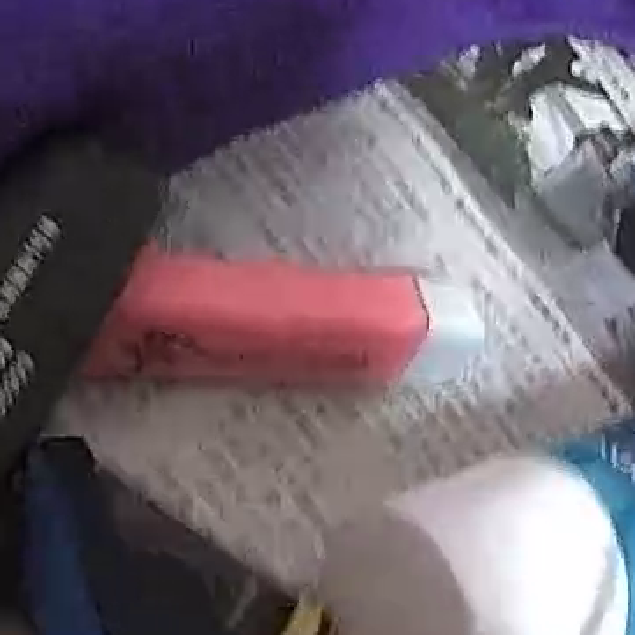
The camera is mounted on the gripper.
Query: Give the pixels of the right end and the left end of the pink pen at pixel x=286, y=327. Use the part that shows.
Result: x=484, y=337 and x=87, y=314
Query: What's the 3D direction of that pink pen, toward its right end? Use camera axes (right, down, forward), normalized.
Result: [0.88, 0.06, 0.47]
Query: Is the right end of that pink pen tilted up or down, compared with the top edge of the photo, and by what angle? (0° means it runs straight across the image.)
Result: down by 3°
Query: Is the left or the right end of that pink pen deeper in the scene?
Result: right
